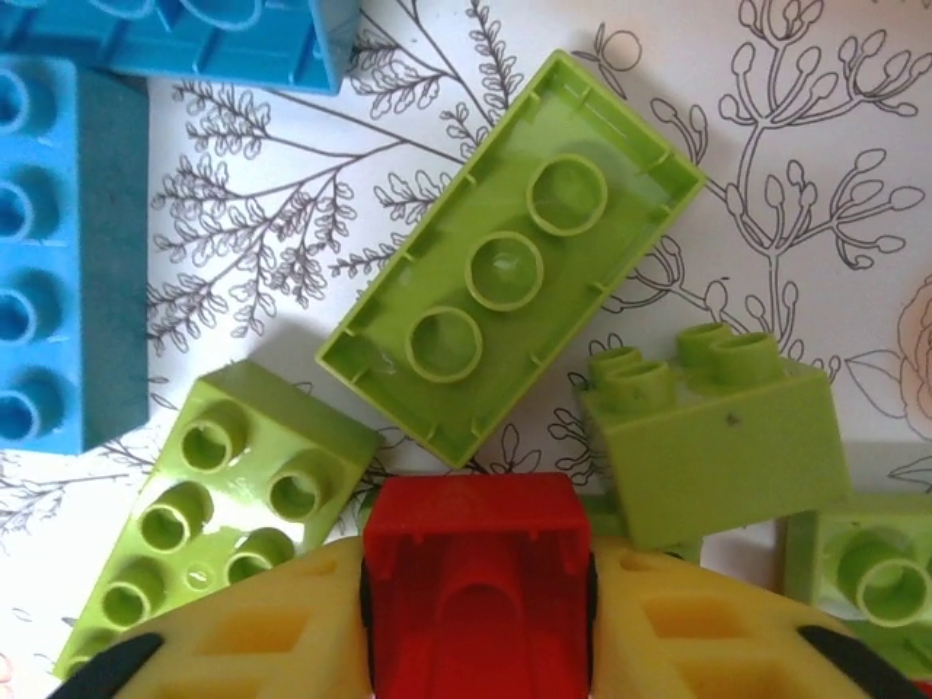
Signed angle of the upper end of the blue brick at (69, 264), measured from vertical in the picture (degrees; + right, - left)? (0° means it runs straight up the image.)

3

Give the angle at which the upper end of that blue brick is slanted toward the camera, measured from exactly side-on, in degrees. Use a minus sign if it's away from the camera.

3

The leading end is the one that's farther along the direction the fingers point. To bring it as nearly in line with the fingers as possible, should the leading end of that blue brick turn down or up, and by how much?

turn it down by 72 degrees

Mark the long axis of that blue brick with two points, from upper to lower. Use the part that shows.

(79, 64) and (60, 454)

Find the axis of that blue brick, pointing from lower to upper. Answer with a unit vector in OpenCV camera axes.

[0.13, -0.98, -0.12]

